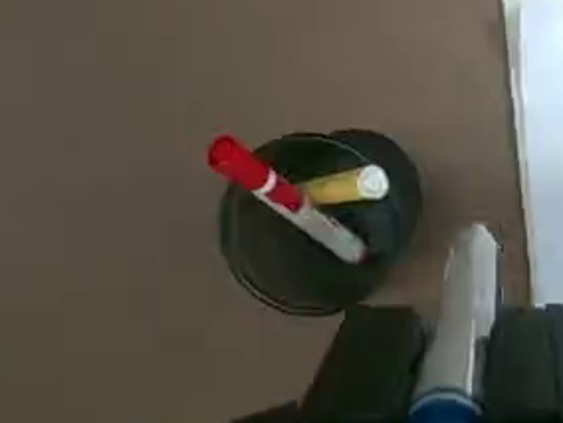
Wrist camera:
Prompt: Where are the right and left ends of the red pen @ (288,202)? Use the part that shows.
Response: (362,258) and (211,143)

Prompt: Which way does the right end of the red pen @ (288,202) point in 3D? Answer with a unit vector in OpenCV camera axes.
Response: (0.56, 0.42, 0.71)

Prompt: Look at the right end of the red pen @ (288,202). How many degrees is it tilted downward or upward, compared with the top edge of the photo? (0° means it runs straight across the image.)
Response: 37° down

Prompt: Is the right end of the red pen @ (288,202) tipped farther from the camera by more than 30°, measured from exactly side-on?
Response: yes

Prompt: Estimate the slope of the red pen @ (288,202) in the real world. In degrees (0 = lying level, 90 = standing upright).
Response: 51°

